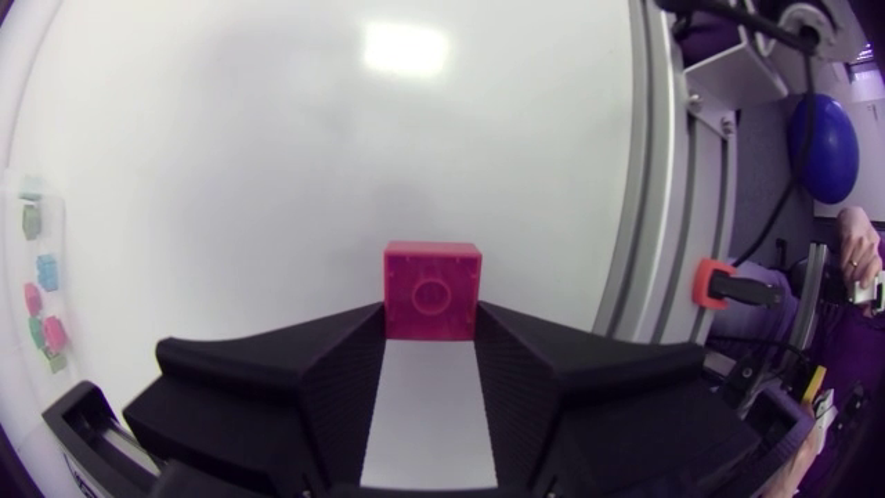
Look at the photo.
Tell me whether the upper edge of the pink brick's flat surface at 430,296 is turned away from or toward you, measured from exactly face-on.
Toward me.
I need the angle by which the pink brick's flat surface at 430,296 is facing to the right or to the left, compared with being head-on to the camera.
1° to the right.
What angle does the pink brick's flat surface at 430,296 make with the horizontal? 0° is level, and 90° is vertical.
4°.
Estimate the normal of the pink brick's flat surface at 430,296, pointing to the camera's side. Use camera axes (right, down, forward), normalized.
(0.06, 0.18, -0.98)
